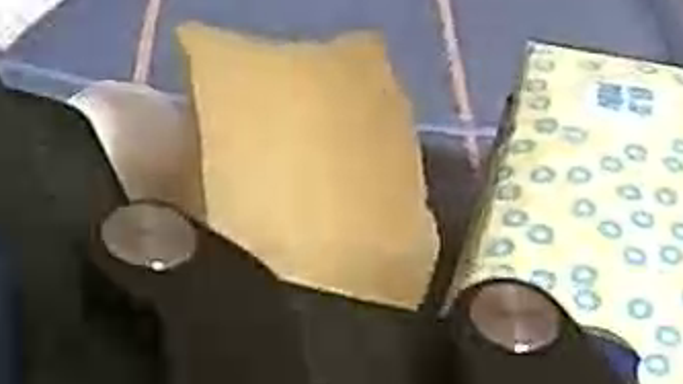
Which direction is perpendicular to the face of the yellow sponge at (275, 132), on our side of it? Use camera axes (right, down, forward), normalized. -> [0.22, -0.72, -0.66]
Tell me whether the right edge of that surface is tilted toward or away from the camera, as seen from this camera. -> Away from the camera.
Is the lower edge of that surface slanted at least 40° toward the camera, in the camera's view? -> Yes.
